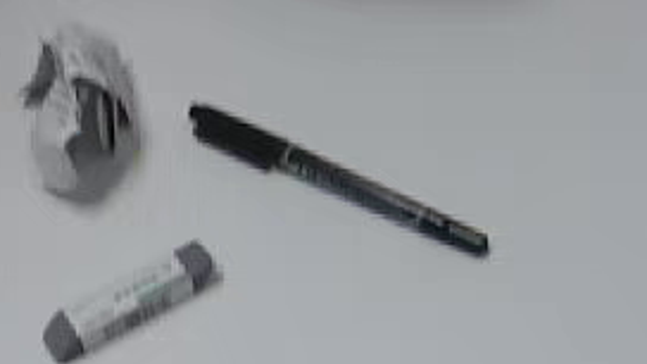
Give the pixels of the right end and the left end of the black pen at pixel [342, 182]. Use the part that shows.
[490, 248] and [188, 114]
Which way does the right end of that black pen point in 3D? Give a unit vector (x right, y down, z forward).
[0.83, 0.37, -0.42]
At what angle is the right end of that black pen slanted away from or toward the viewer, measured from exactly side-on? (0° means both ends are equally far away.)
24° toward the viewer
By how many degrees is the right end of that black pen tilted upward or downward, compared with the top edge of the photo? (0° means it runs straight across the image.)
24° downward
